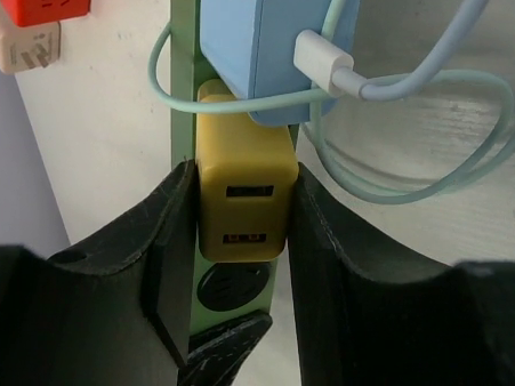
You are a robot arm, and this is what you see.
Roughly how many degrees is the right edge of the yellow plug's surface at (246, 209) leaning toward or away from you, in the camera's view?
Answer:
4 degrees away from me
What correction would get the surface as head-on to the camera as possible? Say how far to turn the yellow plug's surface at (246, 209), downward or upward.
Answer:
Turn it 40 degrees upward
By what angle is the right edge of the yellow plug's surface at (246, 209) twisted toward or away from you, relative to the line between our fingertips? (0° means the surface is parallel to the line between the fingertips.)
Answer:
3 degrees away from me
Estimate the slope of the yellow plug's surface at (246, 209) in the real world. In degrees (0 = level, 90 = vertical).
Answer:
50 degrees
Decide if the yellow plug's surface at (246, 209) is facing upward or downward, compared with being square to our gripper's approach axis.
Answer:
Upward
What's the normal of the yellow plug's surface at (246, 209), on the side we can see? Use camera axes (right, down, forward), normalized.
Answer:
x=0.07, y=0.62, z=-0.78
